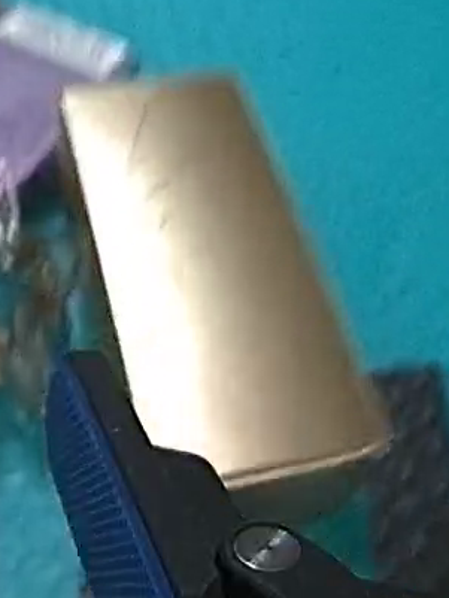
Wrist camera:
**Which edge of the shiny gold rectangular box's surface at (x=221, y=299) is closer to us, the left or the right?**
The left edge.

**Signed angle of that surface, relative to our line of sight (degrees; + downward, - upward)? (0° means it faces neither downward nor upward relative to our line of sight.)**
-35

